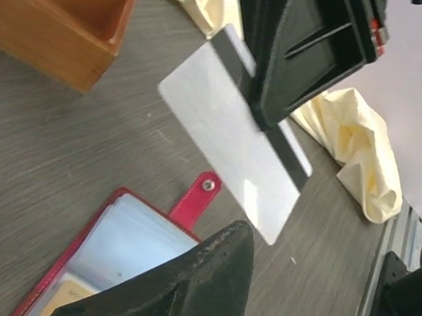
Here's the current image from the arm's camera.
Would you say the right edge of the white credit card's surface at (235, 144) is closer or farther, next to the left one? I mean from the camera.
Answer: Farther
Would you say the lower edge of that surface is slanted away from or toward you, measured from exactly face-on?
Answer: Toward
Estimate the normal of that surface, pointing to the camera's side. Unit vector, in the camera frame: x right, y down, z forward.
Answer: x=0.70, y=-0.13, z=-0.70
